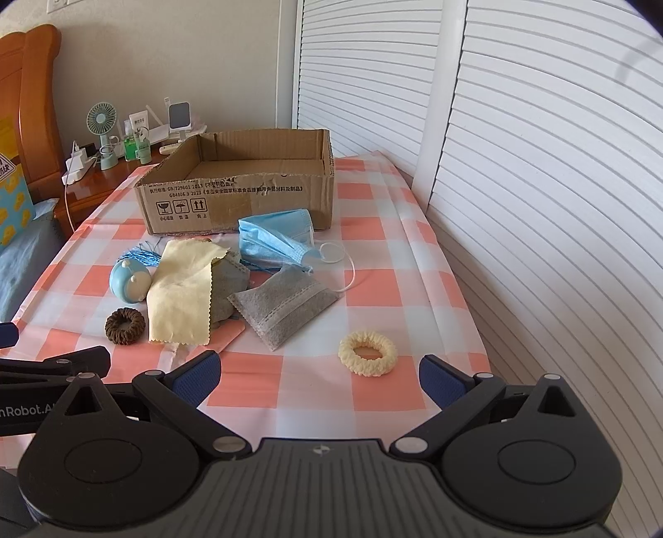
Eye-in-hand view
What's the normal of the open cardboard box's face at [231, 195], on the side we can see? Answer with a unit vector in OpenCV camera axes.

x=0.06, y=0.66, z=-0.75

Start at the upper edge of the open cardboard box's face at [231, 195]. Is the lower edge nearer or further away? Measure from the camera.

further away

